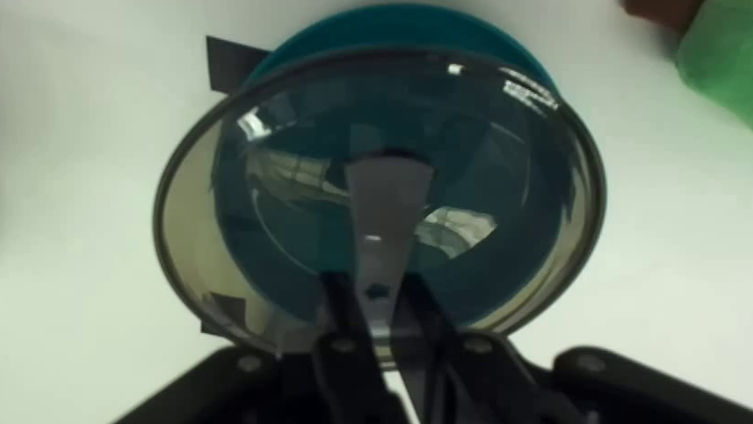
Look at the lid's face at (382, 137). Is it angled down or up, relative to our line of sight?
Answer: down
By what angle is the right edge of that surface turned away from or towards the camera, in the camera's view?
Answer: away from the camera by 5 degrees
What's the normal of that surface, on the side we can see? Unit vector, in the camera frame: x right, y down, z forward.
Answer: x=0.06, y=0.51, z=-0.86
